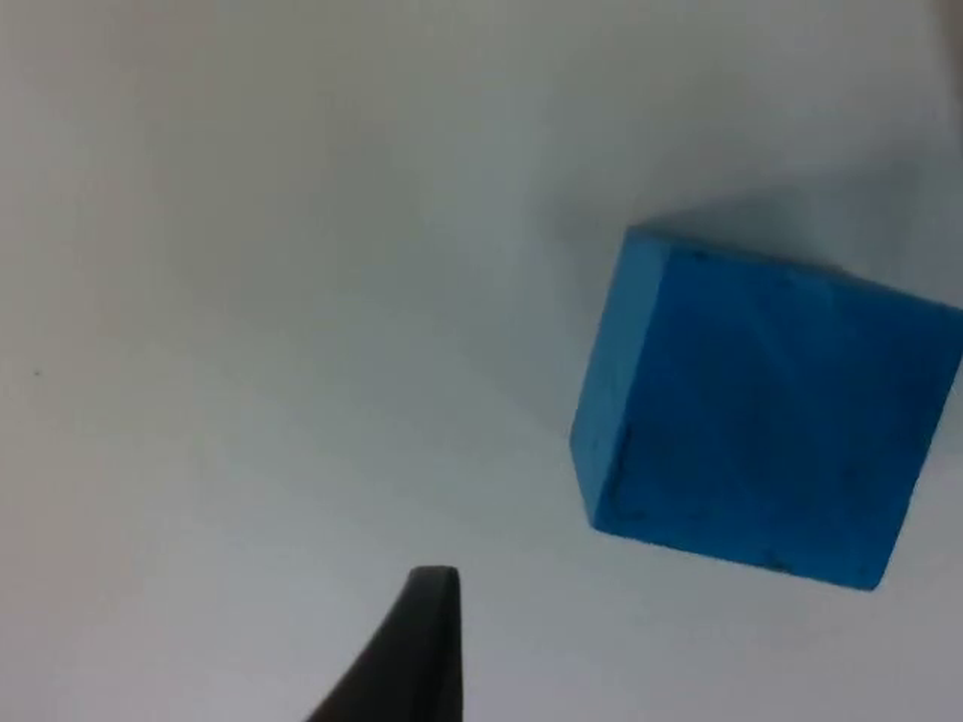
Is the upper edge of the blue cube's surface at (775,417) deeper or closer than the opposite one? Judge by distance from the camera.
closer

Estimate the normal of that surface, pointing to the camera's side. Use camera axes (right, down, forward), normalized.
x=-0.04, y=0.16, z=-0.99

